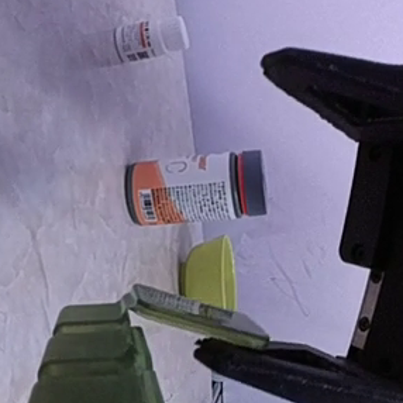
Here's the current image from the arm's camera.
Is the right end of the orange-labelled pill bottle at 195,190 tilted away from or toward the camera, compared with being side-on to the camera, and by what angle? toward the camera by 11 deg
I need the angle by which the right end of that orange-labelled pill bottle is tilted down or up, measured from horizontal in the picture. up by 6 deg
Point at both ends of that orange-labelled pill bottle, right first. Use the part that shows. 266,183 and 125,197
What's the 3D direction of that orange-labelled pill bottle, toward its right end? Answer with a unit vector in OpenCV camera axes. (0.98, -0.09, -0.17)
